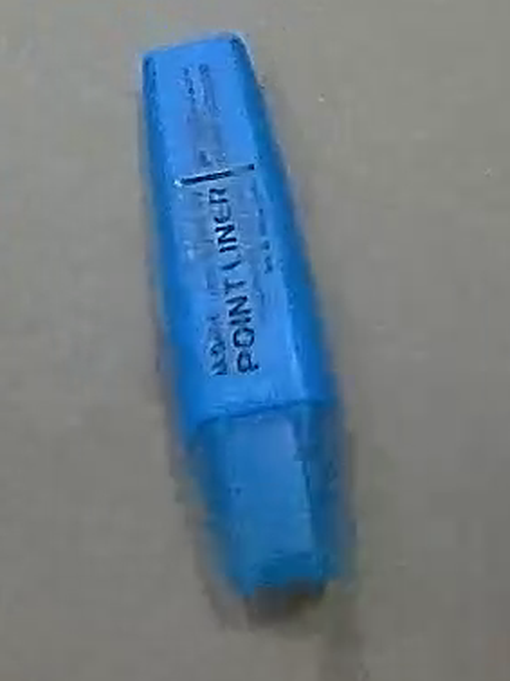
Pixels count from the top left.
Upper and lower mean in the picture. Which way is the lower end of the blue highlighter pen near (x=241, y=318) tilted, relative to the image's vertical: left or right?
Right.
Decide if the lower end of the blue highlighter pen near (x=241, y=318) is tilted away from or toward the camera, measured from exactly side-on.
Toward.
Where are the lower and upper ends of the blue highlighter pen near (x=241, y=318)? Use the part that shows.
(x=287, y=595) and (x=189, y=40)
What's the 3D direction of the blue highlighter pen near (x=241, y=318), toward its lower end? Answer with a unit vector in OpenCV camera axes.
(0.18, 0.94, -0.28)
